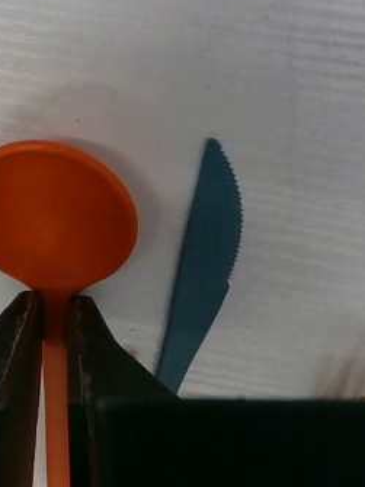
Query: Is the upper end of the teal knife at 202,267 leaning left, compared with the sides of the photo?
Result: No
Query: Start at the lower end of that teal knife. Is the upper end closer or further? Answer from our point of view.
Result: Closer
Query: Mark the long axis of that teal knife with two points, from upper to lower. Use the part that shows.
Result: 232,142 and 172,391
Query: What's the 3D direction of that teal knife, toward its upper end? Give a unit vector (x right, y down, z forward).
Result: x=0.19, y=-0.89, z=-0.40
